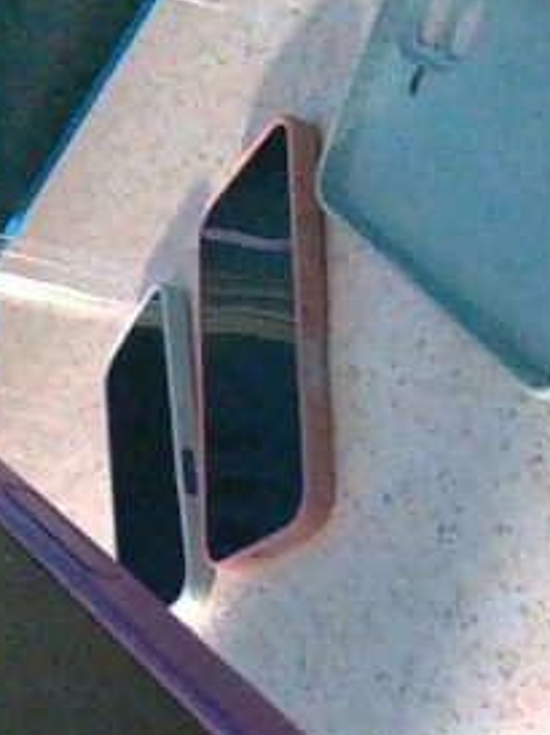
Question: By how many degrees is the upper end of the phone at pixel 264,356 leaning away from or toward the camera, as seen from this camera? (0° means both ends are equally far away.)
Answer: 25° away from the camera

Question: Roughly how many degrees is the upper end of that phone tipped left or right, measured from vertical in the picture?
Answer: 0°

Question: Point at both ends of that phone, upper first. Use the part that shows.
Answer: 264,119 and 264,571

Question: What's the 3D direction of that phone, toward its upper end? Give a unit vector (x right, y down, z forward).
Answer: (-0.02, -0.92, 0.40)

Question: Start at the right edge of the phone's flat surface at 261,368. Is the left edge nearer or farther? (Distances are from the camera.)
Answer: farther

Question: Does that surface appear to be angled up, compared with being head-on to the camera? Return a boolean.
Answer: true

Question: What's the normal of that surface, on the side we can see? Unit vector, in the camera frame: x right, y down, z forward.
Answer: (-0.86, -0.19, -0.47)

